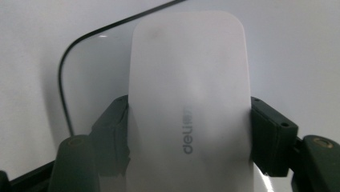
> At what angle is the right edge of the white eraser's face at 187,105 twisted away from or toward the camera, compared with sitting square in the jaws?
4 degrees toward
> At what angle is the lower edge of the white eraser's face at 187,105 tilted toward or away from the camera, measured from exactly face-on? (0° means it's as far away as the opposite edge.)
7 degrees toward
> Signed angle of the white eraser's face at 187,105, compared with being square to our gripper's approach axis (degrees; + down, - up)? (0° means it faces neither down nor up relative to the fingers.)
-28
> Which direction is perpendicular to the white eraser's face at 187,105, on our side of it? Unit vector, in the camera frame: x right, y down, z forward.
x=-0.05, y=-0.18, z=-0.98
